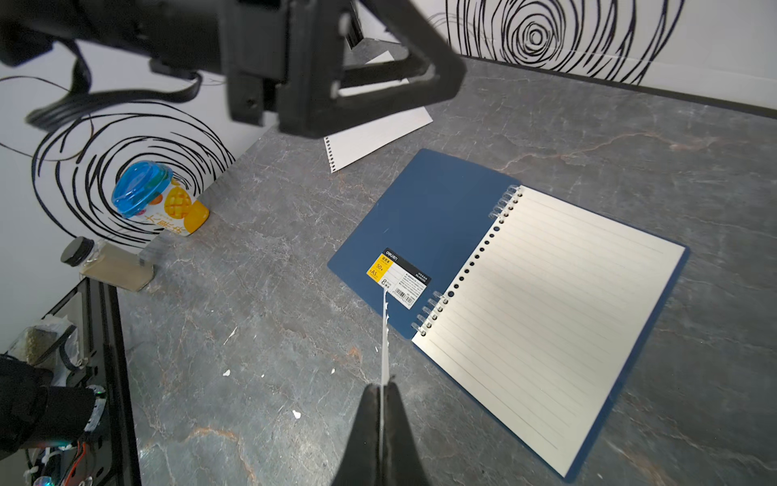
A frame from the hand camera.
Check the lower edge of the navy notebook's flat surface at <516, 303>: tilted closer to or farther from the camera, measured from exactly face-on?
Closer to the camera
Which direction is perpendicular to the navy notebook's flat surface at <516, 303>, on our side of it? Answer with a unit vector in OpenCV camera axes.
[-0.31, -0.48, -0.82]
